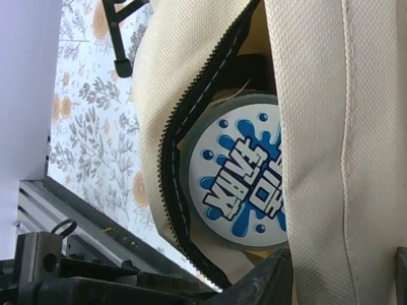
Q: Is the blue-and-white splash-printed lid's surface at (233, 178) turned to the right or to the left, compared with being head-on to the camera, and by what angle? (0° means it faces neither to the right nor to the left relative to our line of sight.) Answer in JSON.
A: {"direction": "left", "degrees": 3}
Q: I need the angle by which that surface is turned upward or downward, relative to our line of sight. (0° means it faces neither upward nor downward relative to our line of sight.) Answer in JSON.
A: {"direction": "down", "degrees": 9}
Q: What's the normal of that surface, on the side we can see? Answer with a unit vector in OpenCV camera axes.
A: [-0.11, 0.10, -0.99]
